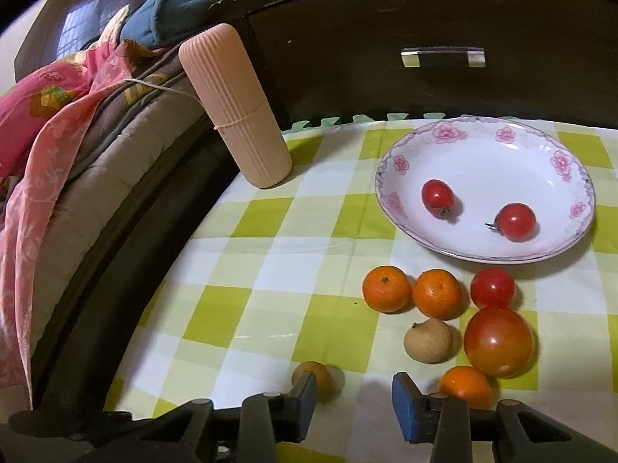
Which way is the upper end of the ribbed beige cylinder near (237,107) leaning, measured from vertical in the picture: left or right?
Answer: left
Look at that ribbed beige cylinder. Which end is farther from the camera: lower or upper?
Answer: lower
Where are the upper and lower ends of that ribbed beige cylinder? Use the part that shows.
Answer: (200,33) and (276,183)
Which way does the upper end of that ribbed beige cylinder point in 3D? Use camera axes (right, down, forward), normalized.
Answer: [-0.33, -0.66, -0.68]
